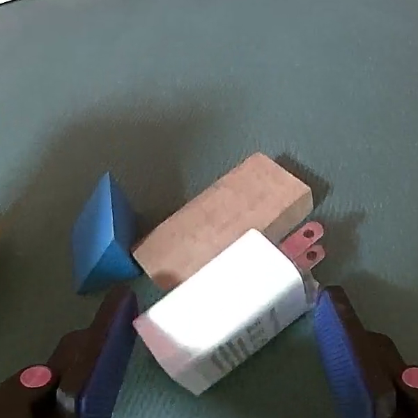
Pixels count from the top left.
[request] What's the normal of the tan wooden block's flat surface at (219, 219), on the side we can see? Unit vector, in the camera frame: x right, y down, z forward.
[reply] (-0.23, -0.59, -0.78)
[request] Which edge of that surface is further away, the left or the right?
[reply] left
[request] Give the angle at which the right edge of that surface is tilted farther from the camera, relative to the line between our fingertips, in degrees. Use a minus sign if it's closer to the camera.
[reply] -12
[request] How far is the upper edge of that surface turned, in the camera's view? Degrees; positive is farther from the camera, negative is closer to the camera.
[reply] 36
